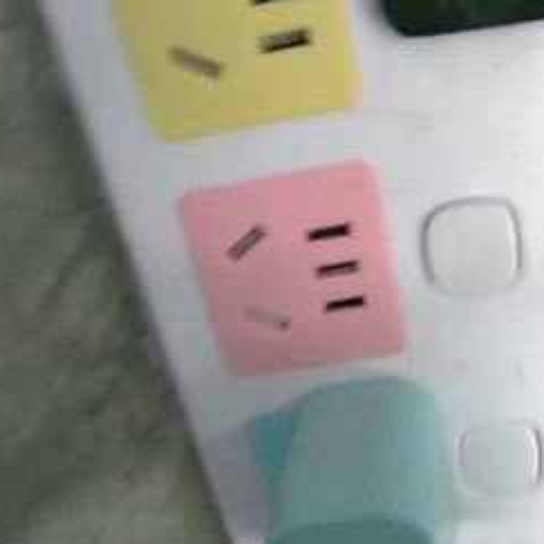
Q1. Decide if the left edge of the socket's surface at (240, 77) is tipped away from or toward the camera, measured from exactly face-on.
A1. away

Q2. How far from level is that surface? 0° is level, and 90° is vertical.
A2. 53°

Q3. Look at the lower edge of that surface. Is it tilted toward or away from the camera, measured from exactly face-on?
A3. away

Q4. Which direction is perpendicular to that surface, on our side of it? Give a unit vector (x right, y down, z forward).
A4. x=-0.19, y=0.34, z=-0.92

